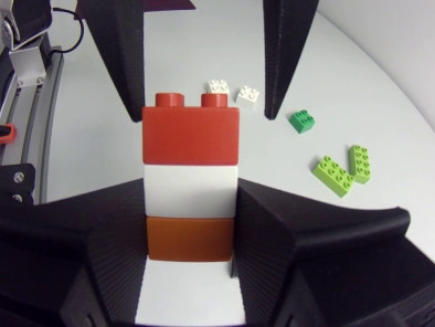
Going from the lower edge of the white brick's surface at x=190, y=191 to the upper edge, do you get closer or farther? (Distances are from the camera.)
closer

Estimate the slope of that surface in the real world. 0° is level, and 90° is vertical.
45°

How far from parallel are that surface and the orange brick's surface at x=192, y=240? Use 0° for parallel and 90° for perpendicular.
3°

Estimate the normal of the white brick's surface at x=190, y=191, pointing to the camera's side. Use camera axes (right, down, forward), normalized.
[0.10, 0.22, -0.97]

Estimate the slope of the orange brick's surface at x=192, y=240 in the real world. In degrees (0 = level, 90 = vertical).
48°

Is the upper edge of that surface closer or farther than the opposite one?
closer

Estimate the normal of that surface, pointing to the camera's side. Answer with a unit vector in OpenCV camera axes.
[0.10, 0.26, -0.96]

